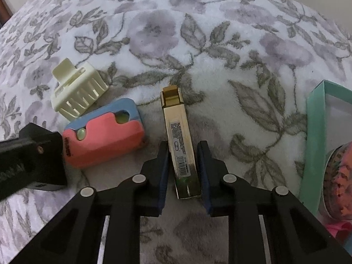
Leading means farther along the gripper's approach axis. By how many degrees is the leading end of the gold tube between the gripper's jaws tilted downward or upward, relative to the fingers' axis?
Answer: 50° up
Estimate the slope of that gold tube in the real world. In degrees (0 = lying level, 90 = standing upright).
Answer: 2°
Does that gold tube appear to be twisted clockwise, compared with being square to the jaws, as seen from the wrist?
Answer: No
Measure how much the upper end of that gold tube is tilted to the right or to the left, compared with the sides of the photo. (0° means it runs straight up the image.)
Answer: 11° left
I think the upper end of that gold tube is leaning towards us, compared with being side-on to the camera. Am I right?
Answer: No
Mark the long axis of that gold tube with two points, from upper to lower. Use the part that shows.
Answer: (x=169, y=85) and (x=190, y=197)
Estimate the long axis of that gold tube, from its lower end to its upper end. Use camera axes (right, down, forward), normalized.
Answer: [-0.17, -0.95, 0.26]
